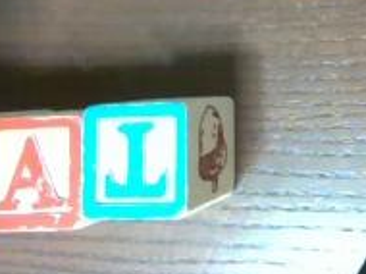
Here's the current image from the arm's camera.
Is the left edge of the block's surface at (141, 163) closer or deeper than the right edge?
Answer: Deeper.
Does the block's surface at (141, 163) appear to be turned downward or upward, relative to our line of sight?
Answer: Downward.
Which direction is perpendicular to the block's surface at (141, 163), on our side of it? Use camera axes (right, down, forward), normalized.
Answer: x=-0.47, y=0.10, z=-0.88
